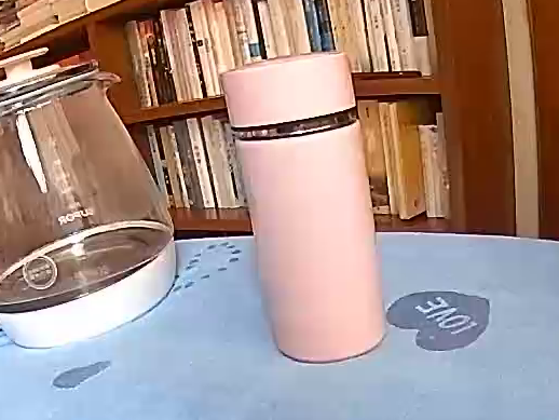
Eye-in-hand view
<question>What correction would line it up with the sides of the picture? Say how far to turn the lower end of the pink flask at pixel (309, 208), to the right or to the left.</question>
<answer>Turn it 7 degrees to the left.</answer>
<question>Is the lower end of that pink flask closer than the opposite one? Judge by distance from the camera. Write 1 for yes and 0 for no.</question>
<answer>0</answer>
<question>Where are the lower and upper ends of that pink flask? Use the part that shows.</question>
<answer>(327, 363) and (289, 55)</answer>
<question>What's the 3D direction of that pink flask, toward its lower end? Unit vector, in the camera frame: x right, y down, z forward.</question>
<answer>(0.13, 0.96, 0.27)</answer>
